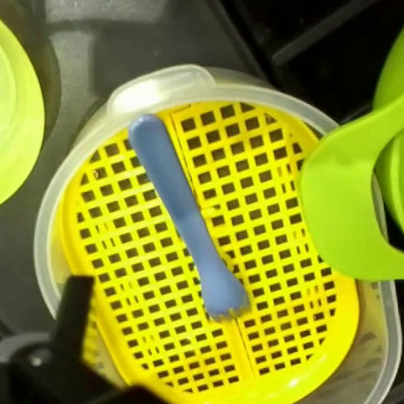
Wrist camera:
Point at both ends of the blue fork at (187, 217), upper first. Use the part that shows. (140, 116) and (234, 317)
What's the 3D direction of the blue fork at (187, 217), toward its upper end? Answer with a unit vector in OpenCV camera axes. (-0.28, -0.65, -0.70)
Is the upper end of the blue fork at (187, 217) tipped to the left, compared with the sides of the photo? yep
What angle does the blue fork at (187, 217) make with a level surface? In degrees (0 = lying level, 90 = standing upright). 18 deg
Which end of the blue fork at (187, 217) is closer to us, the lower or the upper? upper
